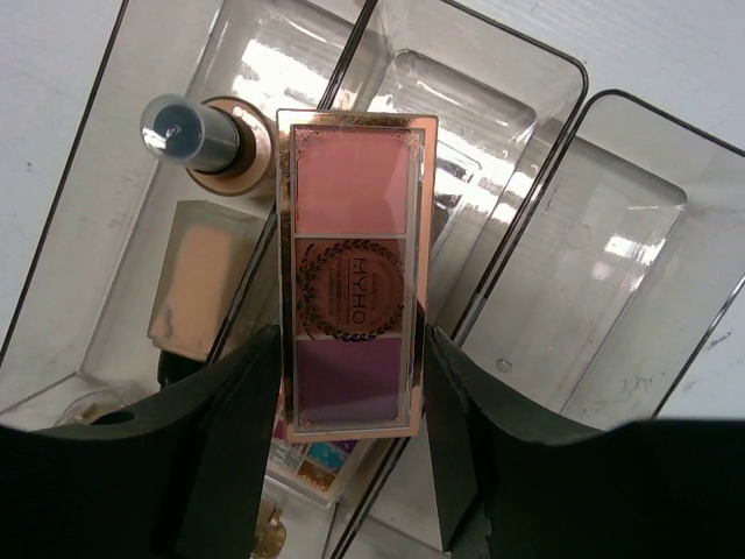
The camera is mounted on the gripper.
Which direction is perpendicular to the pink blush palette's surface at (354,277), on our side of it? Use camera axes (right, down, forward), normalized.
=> (0.07, 0.22, -0.97)
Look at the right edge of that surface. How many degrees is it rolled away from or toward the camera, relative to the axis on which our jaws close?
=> 4 degrees away
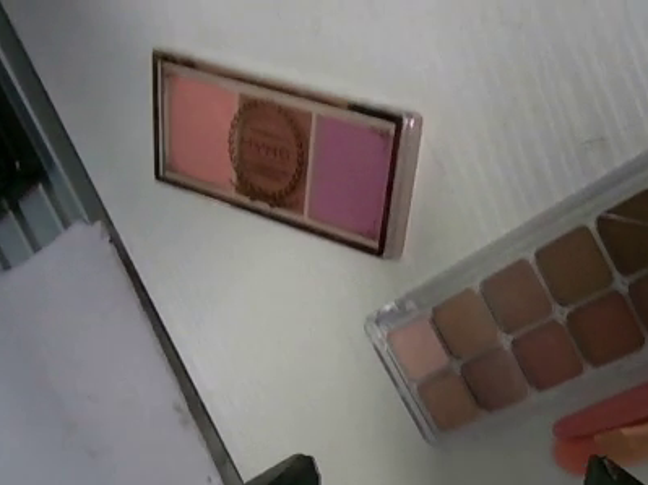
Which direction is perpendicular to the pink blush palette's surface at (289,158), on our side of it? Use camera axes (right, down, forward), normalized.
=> (-0.61, 0.14, -0.78)
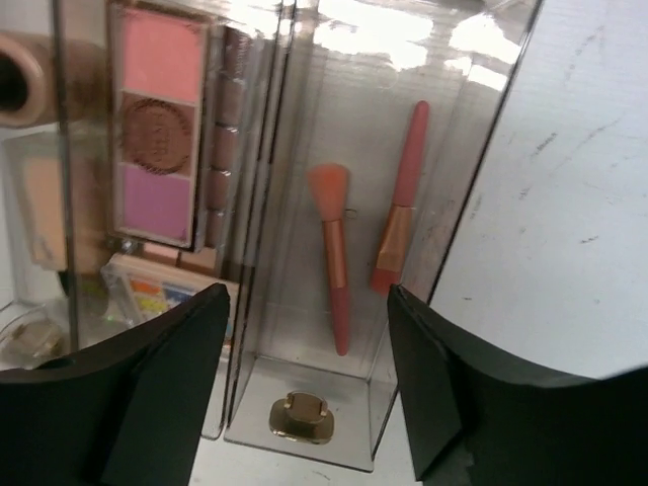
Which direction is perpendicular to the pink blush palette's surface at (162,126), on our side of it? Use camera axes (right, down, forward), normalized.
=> (-0.07, 0.42, -0.91)
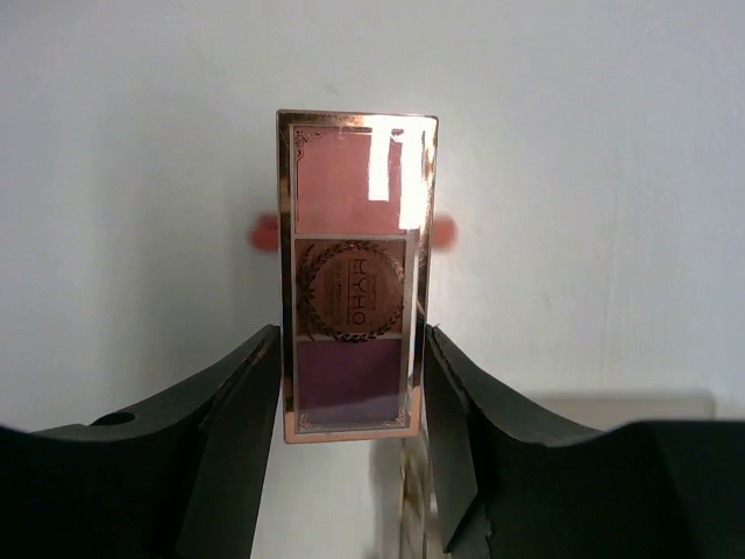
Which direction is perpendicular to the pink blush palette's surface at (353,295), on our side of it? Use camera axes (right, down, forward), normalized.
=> (0.13, 0.14, -0.98)
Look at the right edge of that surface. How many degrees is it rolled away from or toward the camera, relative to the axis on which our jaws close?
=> 7 degrees away
